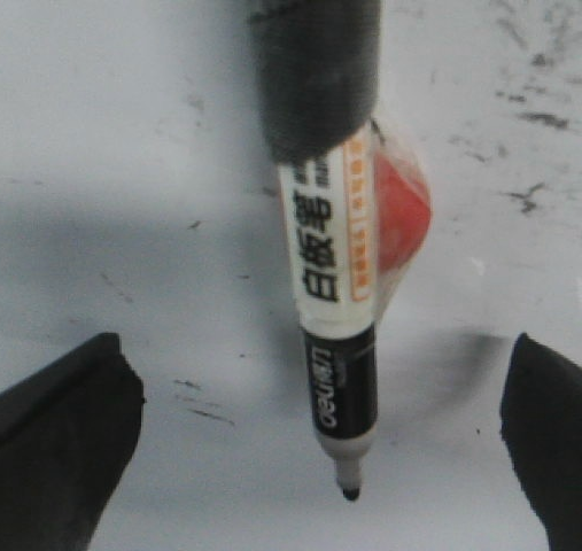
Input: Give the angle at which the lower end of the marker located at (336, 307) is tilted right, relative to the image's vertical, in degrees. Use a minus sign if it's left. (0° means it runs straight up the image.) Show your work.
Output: Ends: lower (351, 500); upper (323, 129)
Result: 4
